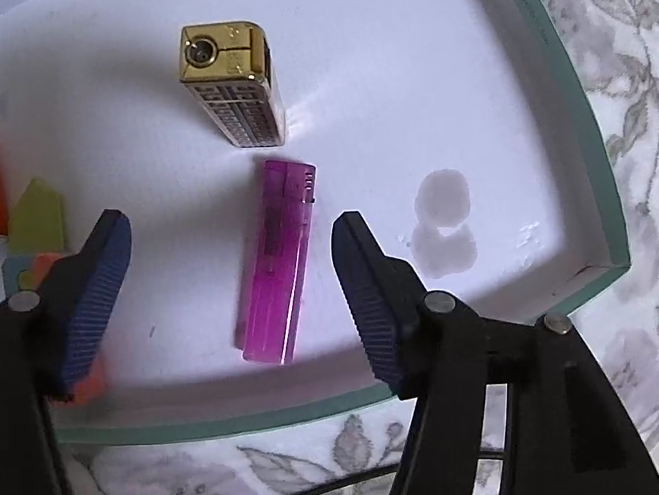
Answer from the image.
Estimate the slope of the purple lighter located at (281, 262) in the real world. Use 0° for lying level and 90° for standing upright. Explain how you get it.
Ends: upper (292, 161); lower (266, 363)
Axis, lower to upper (right, down, forward): [0.10, -0.99, -0.07]
Up: [0.05, 0.05, -1.00]
Result: 1 degree
